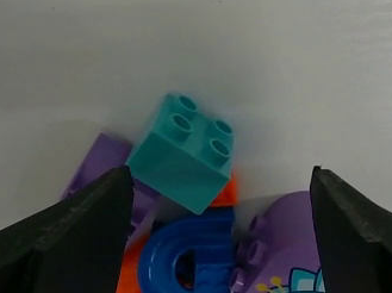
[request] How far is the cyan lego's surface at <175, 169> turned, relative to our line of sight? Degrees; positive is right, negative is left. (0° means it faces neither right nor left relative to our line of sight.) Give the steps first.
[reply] Normal (right, down, forward): [-0.11, 0.47, -0.88]
Result: -9
